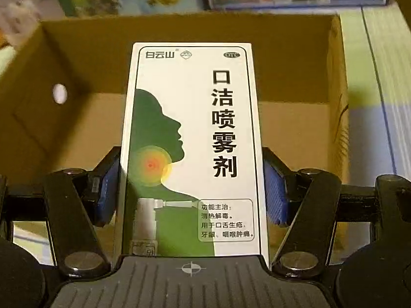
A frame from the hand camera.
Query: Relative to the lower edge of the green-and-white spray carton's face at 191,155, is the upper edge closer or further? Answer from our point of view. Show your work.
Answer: Normal (right, down, forward): [0.01, -0.39, -0.92]
Result: Further
